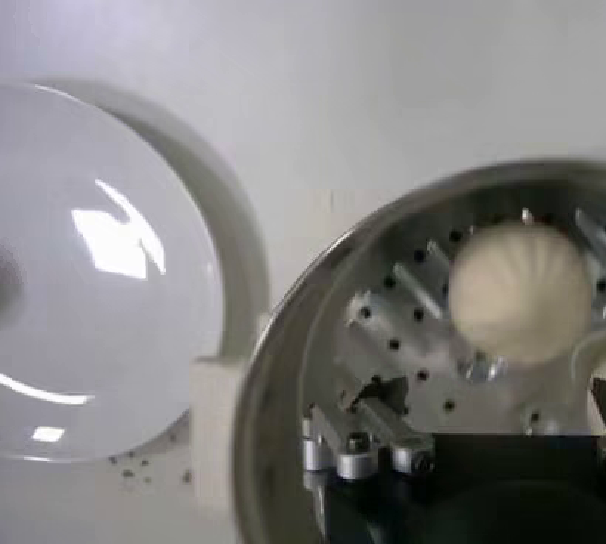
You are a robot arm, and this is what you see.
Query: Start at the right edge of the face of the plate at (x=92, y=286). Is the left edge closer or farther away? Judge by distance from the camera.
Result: farther away
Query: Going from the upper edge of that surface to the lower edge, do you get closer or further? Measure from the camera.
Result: further
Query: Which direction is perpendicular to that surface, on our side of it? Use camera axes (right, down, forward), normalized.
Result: x=-0.35, y=0.18, z=-0.92
